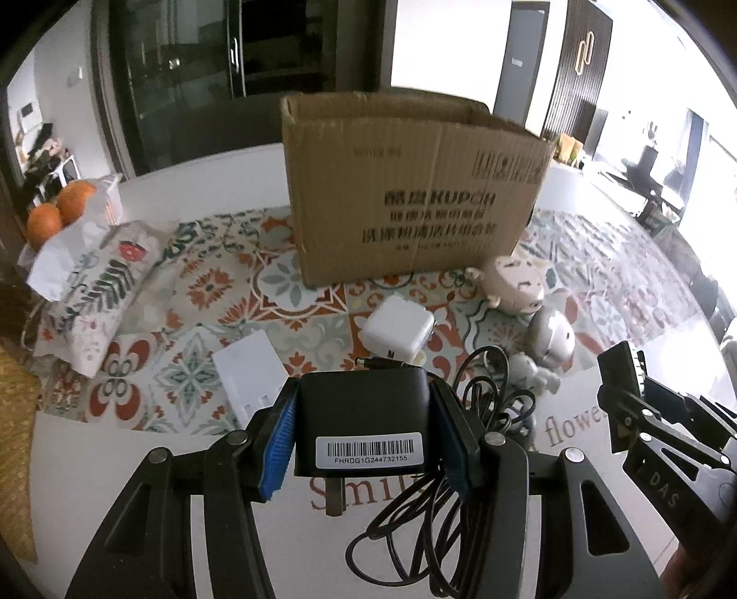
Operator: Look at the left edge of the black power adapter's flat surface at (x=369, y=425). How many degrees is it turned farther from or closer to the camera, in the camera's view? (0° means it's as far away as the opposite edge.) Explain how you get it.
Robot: Normal (right, down, forward): (-0.06, -0.65, -0.76)
Result: Farther from the camera by 4 deg
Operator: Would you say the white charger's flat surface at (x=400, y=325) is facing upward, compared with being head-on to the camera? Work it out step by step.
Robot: Normal (right, down, forward): (0.01, -0.66, -0.76)
Result: Yes
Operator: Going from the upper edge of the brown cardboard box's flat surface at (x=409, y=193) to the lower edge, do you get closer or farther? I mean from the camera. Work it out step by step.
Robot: Normal (right, down, forward): (0.24, 0.75, -0.62)
Result: Farther
